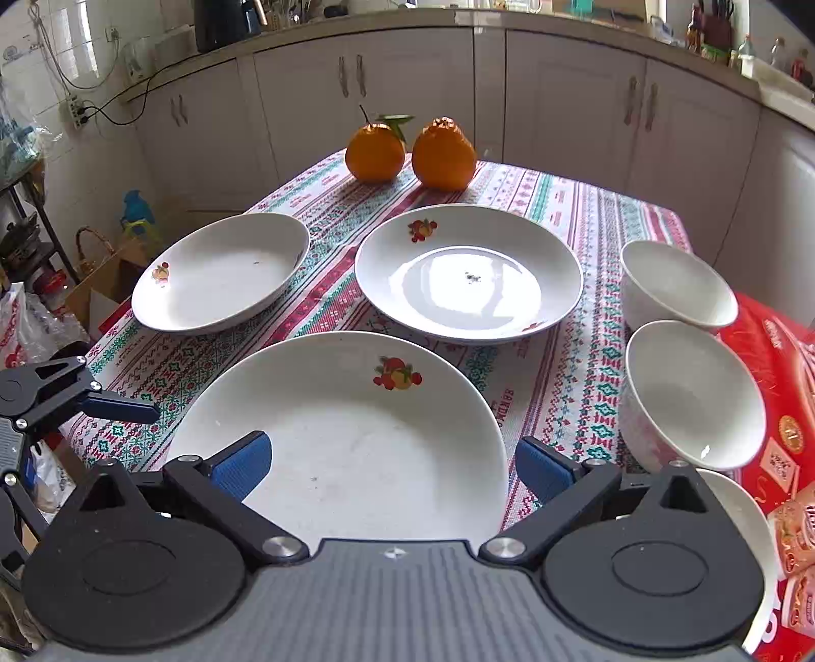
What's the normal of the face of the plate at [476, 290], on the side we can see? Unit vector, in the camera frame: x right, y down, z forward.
(-0.07, -0.70, -0.71)
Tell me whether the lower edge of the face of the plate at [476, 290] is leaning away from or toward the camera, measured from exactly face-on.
Toward the camera
